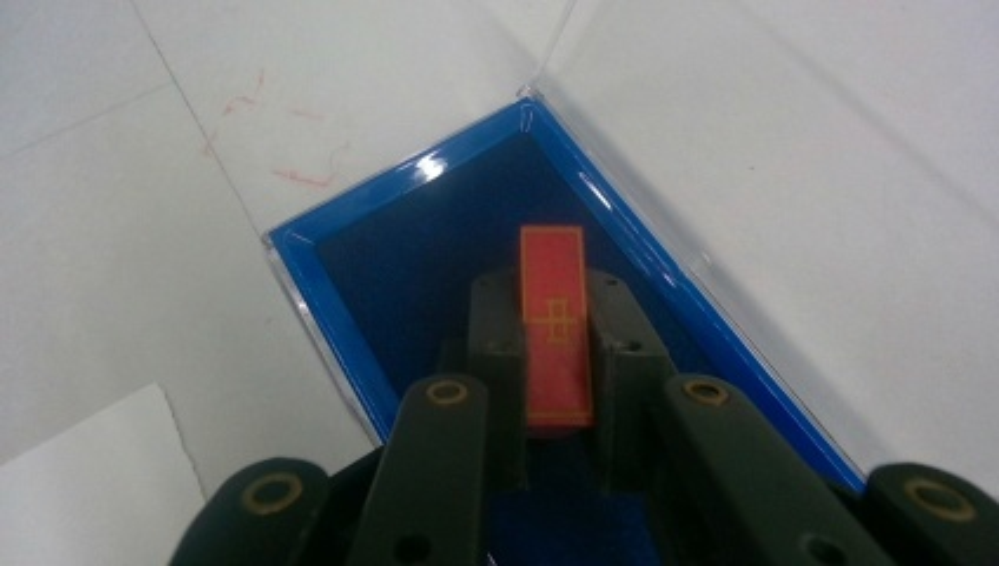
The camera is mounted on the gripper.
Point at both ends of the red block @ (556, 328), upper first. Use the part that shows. (549, 226) and (563, 434)
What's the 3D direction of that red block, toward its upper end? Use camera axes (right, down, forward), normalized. [-0.03, -0.93, 0.37]
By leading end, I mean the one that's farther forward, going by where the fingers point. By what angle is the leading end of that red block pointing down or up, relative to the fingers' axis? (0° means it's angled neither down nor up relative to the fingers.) 50 degrees up
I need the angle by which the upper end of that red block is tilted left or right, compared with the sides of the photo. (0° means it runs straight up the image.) 4 degrees left
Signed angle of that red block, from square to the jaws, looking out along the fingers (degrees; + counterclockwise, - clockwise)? 2
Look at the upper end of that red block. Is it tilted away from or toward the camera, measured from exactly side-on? Away
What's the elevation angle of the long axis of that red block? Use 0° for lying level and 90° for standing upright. 1 degree
